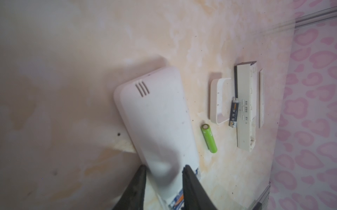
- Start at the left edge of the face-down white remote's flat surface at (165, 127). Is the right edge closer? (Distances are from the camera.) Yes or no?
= No
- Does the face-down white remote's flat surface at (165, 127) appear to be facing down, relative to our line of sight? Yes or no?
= Yes
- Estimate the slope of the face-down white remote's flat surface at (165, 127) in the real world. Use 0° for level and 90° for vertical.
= 4°
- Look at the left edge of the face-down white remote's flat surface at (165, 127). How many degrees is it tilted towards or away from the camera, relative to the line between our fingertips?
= Towards the camera by 34°
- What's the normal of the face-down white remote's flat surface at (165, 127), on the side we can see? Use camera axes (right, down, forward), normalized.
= (0.60, 0.12, -0.79)
